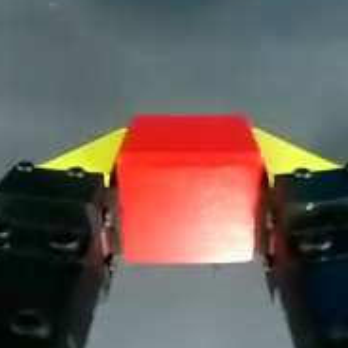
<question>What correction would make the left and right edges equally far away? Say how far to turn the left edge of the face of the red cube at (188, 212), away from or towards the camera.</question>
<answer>0 degrees</answer>
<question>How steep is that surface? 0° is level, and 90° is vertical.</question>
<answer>2 degrees</answer>
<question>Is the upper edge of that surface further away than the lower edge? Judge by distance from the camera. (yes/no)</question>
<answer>No</answer>
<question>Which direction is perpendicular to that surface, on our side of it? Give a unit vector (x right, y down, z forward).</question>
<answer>(-0.03, 0.43, -0.90)</answer>
